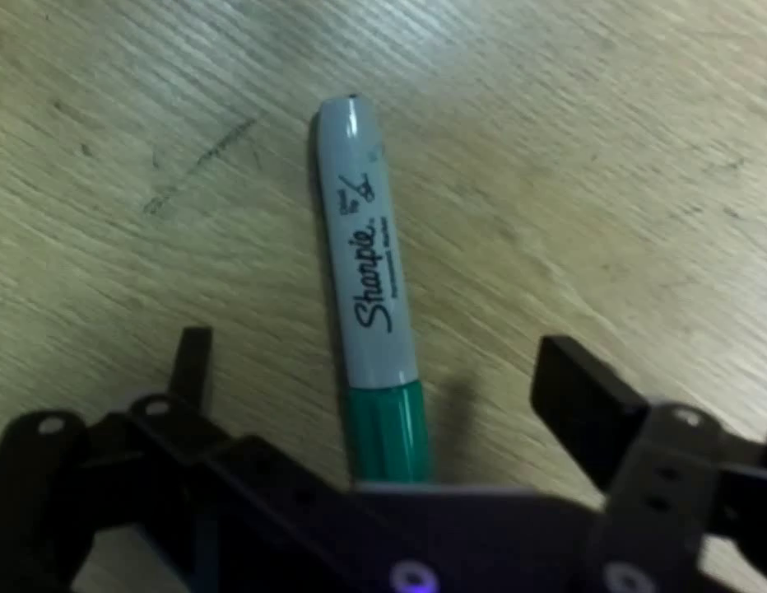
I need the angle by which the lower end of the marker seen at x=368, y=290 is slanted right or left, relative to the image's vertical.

8° right.

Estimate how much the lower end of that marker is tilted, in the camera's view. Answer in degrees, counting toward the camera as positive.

-5

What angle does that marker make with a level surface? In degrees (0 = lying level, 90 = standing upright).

3°.

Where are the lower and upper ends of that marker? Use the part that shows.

x=394, y=485 and x=341, y=96

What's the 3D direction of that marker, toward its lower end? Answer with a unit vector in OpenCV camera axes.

(0.13, 0.99, 0.09)

